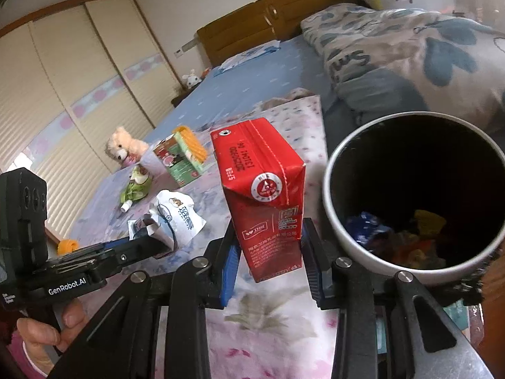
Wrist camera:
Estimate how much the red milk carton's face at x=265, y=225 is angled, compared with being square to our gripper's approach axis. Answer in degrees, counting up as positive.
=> -21
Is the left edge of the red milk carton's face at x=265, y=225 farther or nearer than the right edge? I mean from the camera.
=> nearer
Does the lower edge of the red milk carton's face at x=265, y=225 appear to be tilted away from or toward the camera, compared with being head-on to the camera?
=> away
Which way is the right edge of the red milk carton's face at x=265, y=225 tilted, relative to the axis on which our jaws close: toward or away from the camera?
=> away
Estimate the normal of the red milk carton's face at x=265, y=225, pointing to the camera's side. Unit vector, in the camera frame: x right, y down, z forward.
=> (0.16, 0.64, -0.75)
